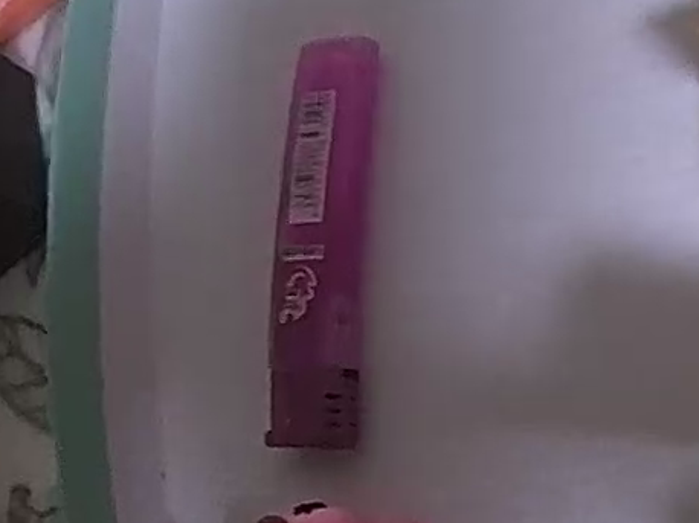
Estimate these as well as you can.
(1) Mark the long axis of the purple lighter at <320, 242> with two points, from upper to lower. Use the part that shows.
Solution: <346, 34> and <311, 451>
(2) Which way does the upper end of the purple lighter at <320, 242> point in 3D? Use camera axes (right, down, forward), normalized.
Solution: x=0.08, y=-0.98, z=0.18
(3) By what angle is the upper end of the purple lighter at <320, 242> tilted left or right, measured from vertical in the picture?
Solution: right by 5°
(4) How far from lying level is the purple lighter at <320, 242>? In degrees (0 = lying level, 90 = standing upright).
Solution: 1°
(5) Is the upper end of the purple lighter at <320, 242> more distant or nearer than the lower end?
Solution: more distant
